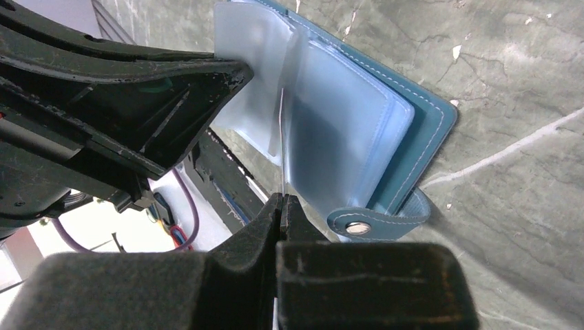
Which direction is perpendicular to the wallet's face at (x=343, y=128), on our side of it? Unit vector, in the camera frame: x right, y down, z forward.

(-0.81, 0.30, -0.50)

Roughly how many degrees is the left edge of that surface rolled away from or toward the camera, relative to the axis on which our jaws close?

53 degrees away.

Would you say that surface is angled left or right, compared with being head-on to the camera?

Left.

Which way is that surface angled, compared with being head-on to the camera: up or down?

Down.

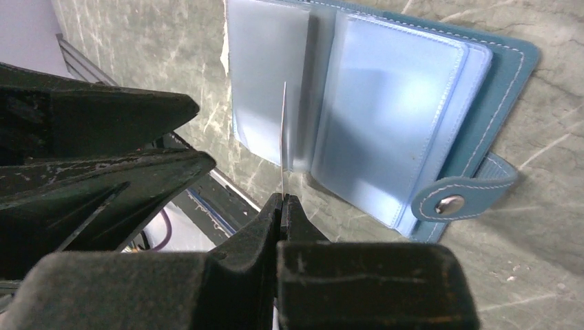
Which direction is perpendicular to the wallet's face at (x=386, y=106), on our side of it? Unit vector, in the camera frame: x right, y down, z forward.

(-0.71, 0.35, -0.61)

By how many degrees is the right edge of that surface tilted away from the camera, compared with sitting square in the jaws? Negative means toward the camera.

-44

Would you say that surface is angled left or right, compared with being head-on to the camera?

Left.

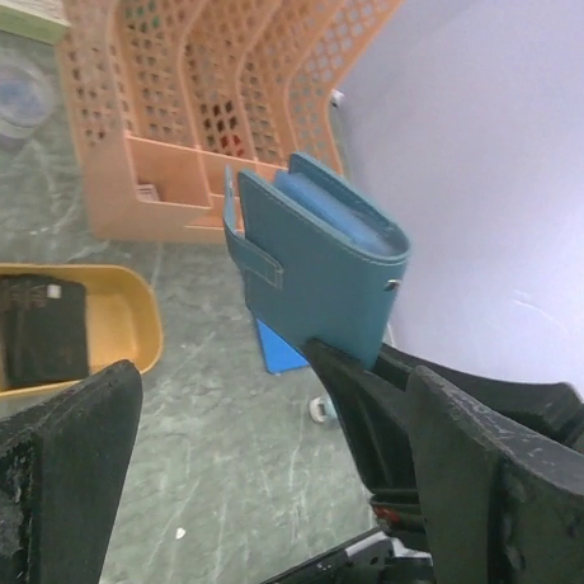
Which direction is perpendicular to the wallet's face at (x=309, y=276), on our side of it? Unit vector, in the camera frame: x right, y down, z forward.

(-0.64, 0.59, -0.48)

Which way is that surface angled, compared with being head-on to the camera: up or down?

Down.

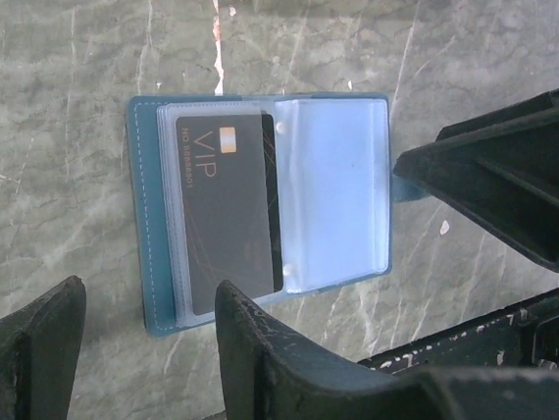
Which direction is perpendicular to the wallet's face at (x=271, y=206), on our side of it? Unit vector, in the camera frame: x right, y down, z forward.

(0.66, 0.03, -0.75)

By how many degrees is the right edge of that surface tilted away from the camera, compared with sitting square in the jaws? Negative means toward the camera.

27

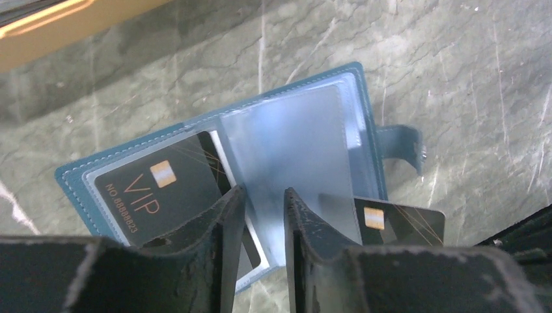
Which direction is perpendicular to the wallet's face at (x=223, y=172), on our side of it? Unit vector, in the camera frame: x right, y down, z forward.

(0.22, 0.21, -0.95)

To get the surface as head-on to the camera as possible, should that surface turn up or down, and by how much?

Turn it 15 degrees up.

